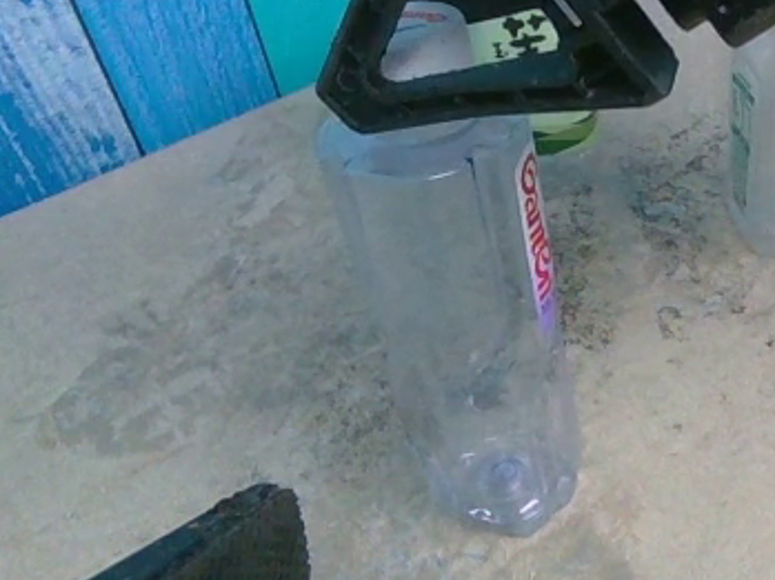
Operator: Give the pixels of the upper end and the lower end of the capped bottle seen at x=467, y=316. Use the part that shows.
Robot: x=416, y=100 and x=520, y=536
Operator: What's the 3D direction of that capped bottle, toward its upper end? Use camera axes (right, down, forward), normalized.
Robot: (-0.22, -0.74, -0.64)
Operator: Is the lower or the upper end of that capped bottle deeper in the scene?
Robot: lower
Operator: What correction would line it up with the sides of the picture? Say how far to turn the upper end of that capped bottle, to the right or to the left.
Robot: turn it 13 degrees right
